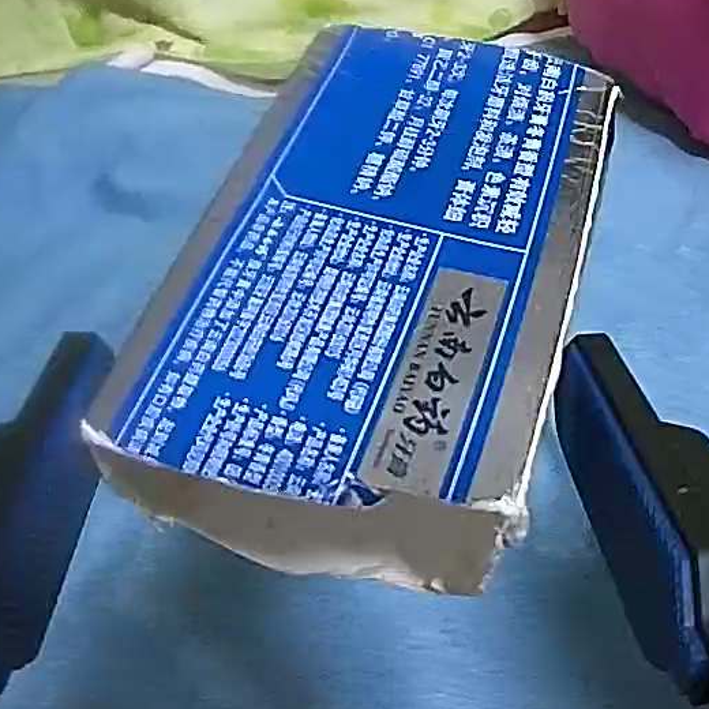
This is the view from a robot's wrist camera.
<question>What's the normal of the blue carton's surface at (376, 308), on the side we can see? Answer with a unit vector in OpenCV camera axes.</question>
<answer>(-0.05, -0.54, -0.84)</answer>
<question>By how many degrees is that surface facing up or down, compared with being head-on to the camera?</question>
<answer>Up by 36 degrees</answer>
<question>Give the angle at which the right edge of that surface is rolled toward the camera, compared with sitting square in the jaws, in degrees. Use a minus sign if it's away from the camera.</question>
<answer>5</answer>
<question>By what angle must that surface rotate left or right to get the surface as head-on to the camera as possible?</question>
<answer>Turn it right by 2 degrees</answer>
